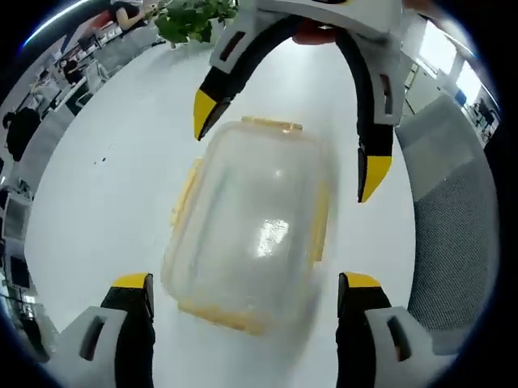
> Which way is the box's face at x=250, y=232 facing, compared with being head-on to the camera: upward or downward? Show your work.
Normal (right, down, forward): x=-0.04, y=-0.40, z=-0.92
Result: upward
